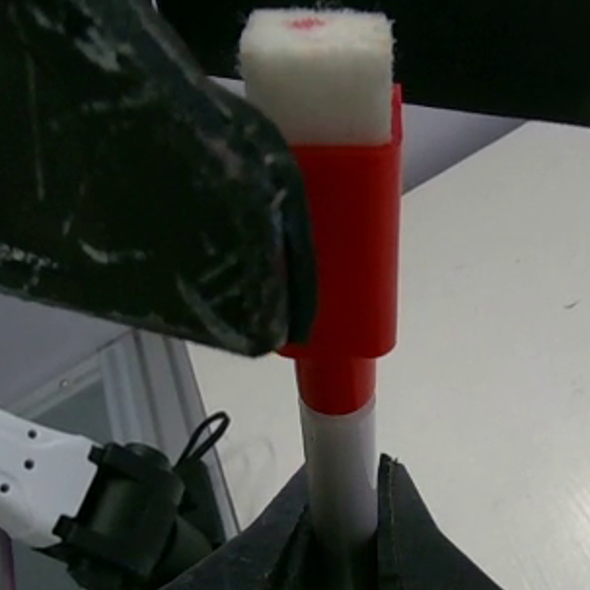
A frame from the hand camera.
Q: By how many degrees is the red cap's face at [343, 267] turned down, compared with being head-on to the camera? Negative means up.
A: 40
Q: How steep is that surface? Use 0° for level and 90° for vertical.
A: 82 degrees
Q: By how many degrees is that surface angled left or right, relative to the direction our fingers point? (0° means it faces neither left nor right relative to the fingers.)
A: left by 5 degrees
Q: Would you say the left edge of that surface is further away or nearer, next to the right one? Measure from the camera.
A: further away
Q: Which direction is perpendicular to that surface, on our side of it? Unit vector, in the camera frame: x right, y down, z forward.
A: x=-0.17, y=0.66, z=-0.73
